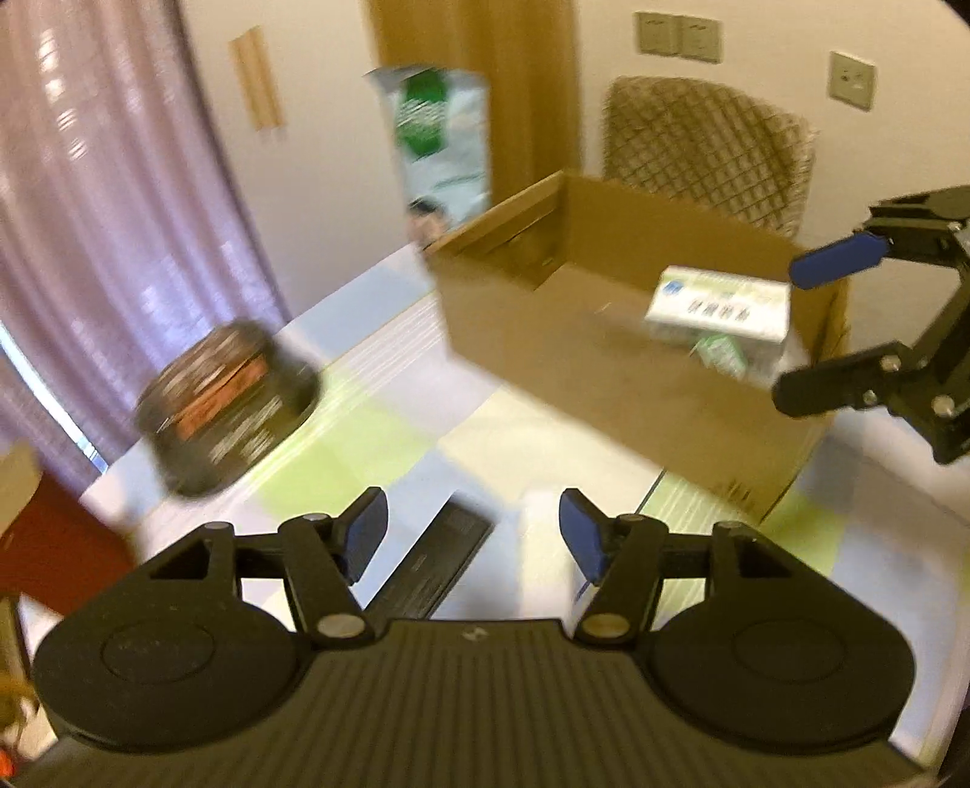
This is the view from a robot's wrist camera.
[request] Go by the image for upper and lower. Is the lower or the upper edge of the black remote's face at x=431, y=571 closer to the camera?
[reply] the lower edge
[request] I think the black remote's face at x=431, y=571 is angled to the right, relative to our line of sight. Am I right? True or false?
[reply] false
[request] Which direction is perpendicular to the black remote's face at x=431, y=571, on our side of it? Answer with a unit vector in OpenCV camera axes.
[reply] (-0.08, -0.64, -0.76)
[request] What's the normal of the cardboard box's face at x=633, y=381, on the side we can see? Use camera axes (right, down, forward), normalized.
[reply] (-0.64, 0.63, -0.43)
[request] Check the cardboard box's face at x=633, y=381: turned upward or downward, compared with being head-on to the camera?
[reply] downward
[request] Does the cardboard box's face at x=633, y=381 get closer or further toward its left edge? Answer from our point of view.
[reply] further
